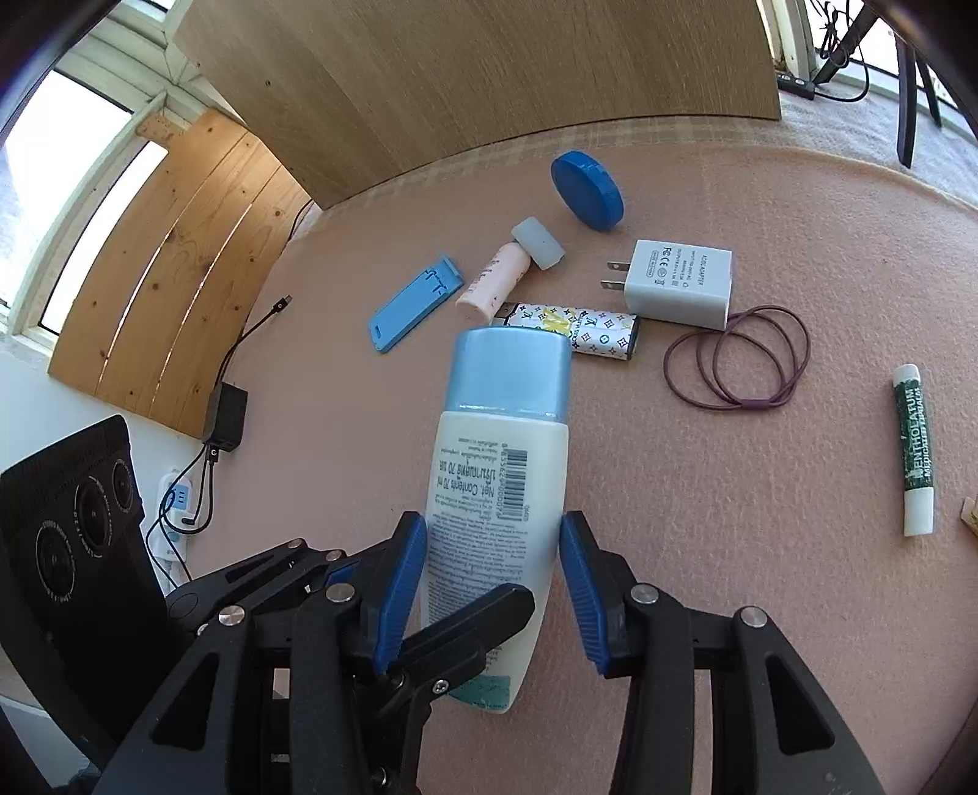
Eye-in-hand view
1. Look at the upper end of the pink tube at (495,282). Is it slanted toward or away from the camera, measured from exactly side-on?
Away
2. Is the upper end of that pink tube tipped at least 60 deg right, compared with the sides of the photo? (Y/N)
N
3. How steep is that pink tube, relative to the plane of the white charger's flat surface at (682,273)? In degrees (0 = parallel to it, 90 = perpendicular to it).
13 deg
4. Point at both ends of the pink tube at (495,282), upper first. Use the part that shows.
(523,247) and (468,318)
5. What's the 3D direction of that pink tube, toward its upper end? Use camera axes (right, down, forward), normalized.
[0.50, -0.79, 0.34]
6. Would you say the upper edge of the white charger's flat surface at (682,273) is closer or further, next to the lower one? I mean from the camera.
Further
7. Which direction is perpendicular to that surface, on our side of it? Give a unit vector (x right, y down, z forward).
[-0.49, -0.36, -0.80]
